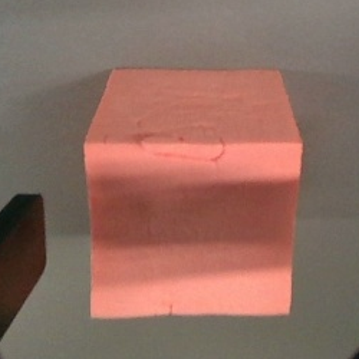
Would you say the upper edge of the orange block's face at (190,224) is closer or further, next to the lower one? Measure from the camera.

Closer

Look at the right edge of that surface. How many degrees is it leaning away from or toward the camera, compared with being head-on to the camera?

2 deg toward

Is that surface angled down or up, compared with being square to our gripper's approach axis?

Down

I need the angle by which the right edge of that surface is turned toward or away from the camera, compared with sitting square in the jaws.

3 deg away

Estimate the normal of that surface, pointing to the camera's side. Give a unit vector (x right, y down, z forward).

[-0.05, 0.50, -0.86]

